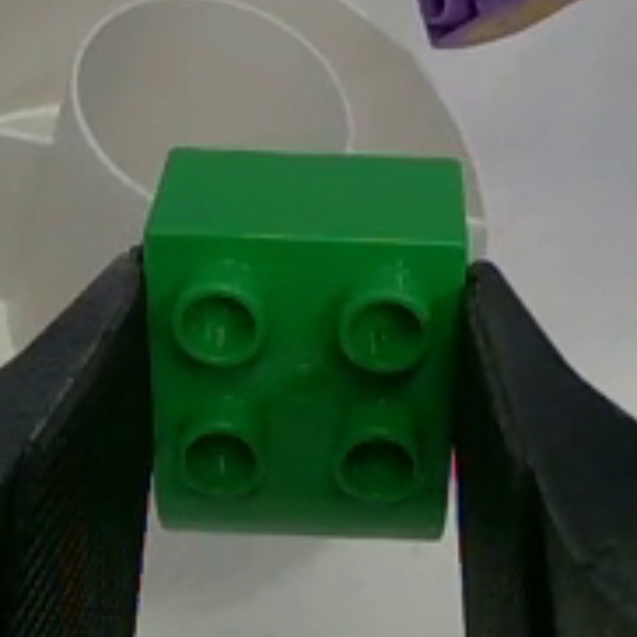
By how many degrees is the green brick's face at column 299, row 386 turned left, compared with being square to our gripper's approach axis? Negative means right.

1

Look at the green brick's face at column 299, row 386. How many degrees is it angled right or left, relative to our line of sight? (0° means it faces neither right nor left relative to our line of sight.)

4 degrees left

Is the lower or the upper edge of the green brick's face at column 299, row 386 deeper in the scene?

the lower edge

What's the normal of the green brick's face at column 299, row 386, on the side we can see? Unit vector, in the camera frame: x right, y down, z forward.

(-0.05, 0.45, -0.89)

